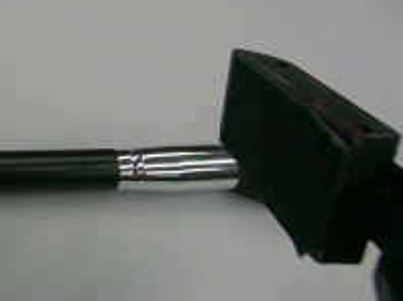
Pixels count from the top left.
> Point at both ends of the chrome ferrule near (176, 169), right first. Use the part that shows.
(237, 167) and (118, 171)
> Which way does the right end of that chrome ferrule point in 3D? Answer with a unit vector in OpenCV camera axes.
(0.90, -0.06, 0.44)
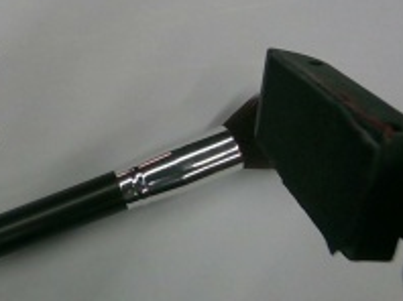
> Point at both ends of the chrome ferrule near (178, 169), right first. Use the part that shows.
(236, 144) and (121, 193)
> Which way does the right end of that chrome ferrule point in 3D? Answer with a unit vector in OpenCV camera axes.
(0.89, -0.40, 0.23)
